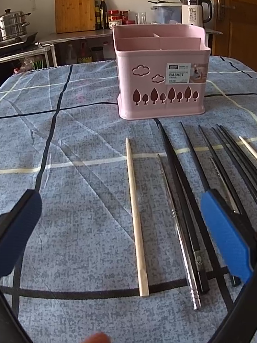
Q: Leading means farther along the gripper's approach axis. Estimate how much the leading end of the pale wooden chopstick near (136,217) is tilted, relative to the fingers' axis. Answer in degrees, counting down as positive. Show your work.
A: Ends: upper (126,137); lower (144,296)
Axis, lower to upper (right, down, forward): x=-0.07, y=-0.70, z=0.71
Fingers: x=-0.05, y=-0.44, z=0.90
Result: -19
